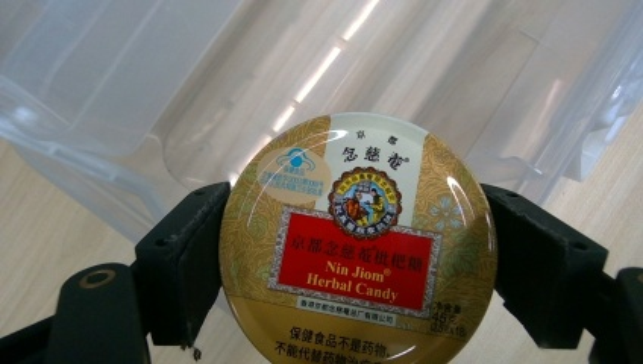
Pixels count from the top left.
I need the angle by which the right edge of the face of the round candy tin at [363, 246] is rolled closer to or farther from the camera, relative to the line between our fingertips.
Closer to the camera by 2°

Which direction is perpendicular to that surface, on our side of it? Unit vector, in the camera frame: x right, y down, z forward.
[-0.03, -0.06, -1.00]

